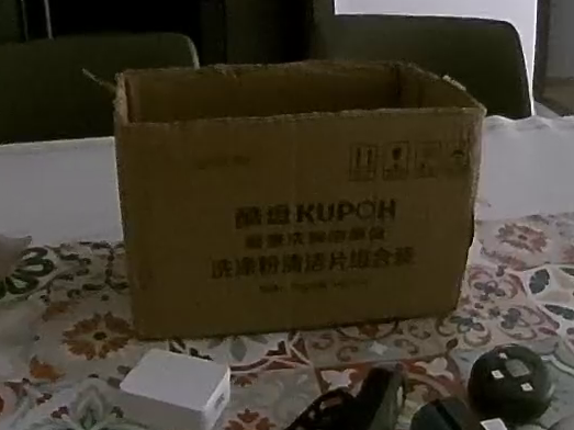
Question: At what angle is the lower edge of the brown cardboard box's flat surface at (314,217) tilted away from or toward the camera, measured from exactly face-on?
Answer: 26° away

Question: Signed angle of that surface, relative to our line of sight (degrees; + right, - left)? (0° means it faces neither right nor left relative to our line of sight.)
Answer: 13

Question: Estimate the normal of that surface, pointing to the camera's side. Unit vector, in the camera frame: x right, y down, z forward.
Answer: (0.17, 0.42, -0.89)

